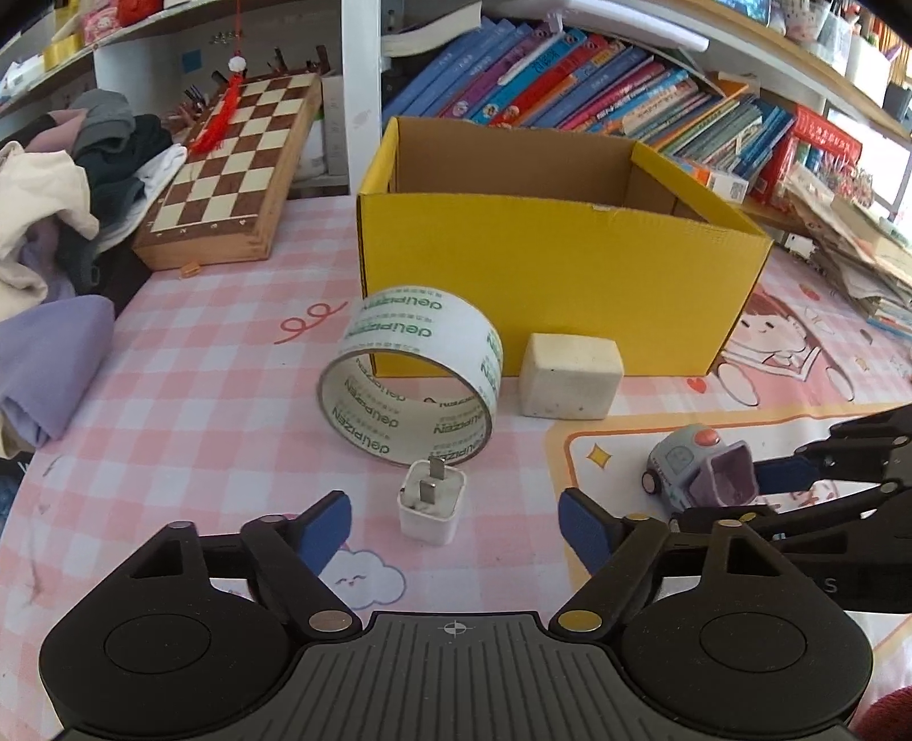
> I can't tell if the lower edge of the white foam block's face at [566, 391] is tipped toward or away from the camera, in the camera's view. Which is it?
Away.
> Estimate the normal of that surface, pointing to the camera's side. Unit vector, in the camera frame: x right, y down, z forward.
(-0.02, 0.64, -0.77)
